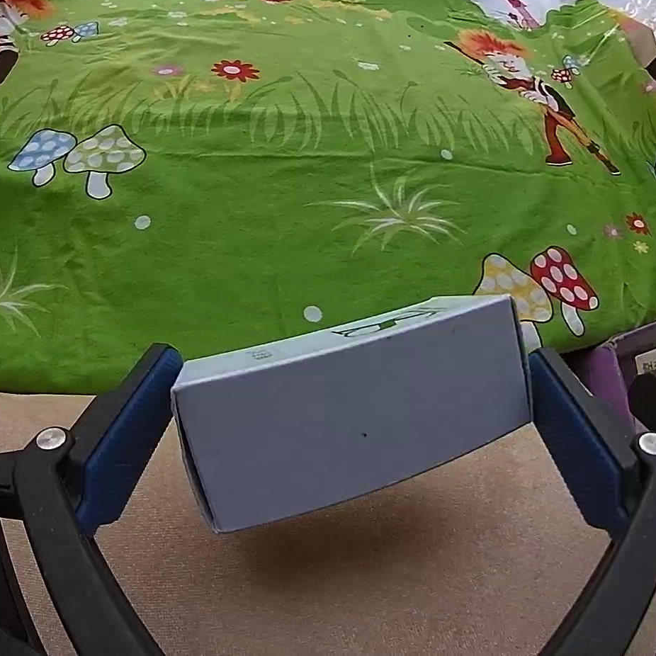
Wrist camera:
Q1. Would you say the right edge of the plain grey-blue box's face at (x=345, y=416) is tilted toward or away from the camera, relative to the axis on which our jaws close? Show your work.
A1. Normal (right, down, forward): x=0.19, y=-0.02, z=-0.98
Line between the fingertips: x=1.00, y=0.01, z=-0.04
Result: away from the camera

